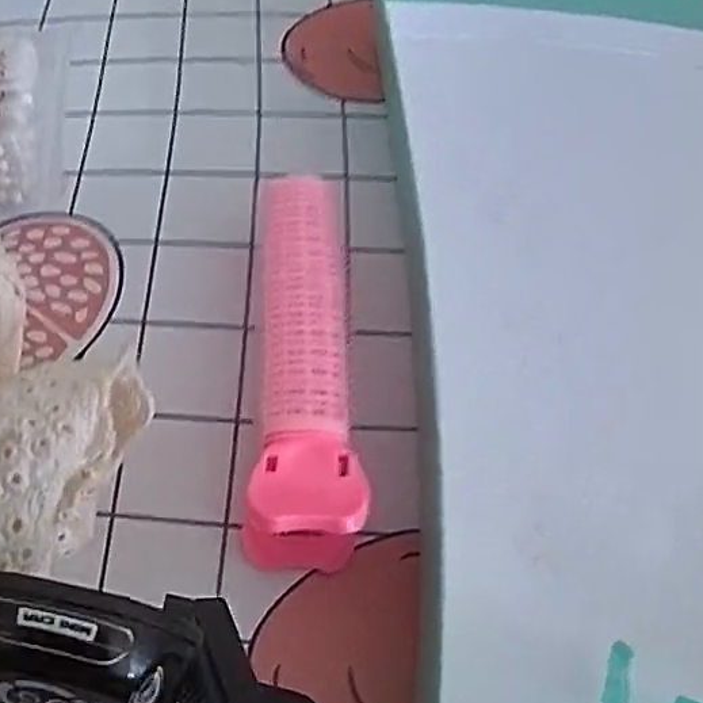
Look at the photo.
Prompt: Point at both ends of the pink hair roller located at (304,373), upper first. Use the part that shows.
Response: (294,175) and (305,572)

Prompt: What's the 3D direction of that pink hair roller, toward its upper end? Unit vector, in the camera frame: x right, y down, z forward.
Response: (-0.06, -0.82, 0.56)

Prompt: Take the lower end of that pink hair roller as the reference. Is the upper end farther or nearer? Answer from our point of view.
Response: Farther

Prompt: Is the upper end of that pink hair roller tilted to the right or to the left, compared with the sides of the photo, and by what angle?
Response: Left by 2 degrees

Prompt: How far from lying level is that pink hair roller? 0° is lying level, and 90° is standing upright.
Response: 4 degrees

